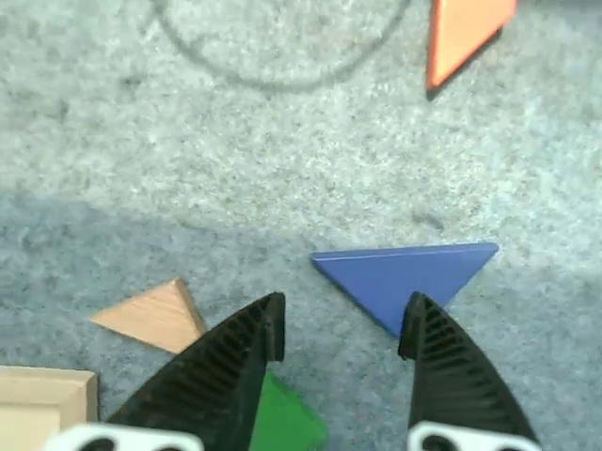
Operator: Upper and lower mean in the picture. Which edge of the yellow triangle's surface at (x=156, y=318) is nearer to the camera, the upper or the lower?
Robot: upper
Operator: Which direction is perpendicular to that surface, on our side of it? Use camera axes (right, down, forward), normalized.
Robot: x=0.01, y=0.08, z=-1.00
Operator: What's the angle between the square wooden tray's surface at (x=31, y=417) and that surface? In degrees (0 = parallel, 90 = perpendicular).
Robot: 4°
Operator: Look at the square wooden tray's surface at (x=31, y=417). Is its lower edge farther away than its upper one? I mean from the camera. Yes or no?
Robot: yes
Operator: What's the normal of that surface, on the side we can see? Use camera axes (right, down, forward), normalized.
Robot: x=-0.02, y=0.13, z=-0.99
